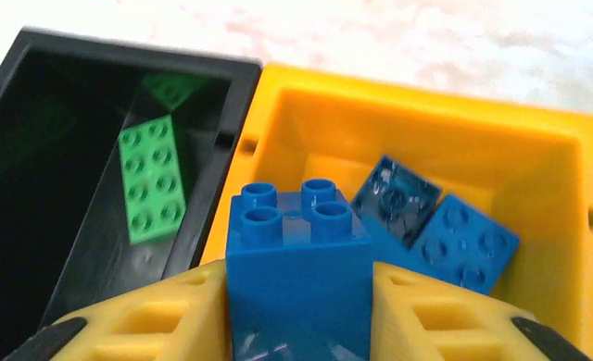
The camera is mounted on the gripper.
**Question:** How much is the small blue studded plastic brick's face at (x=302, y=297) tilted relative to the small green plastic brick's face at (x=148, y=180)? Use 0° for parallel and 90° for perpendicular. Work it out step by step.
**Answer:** Normal (right, down, forward): (0.10, 0.35, -0.93)
Other normal: (-0.13, -0.23, -0.97)
Result: 36 deg

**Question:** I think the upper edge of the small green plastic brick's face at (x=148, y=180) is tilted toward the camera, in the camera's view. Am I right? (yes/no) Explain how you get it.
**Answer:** Normal (right, down, forward): (-0.13, -0.23, -0.97)
Result: No

